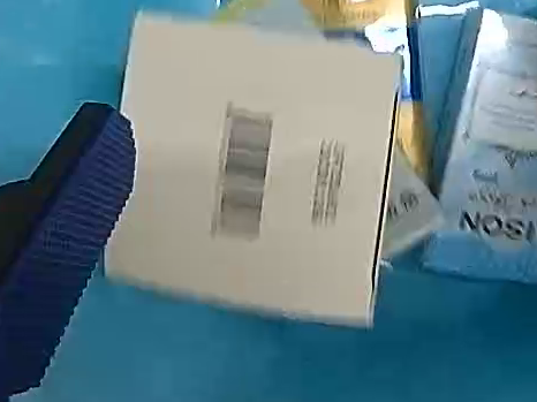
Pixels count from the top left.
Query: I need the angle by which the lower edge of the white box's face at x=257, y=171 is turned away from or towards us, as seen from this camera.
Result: 6° away
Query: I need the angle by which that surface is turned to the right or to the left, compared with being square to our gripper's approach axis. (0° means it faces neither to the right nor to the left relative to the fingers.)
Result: 0°
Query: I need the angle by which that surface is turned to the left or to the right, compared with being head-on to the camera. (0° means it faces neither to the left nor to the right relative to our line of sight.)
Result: 8° left
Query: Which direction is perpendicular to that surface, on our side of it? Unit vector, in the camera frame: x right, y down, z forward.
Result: x=-0.13, y=0.15, z=-0.98
